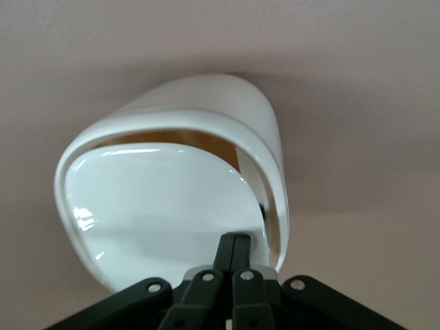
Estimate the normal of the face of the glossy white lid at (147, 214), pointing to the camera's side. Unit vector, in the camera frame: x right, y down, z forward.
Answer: [-0.24, 0.45, -0.86]
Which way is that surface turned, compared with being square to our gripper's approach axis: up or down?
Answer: Down.
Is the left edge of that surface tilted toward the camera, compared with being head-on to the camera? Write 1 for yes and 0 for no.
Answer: 0
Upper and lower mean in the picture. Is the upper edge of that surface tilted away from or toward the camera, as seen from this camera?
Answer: Toward the camera.
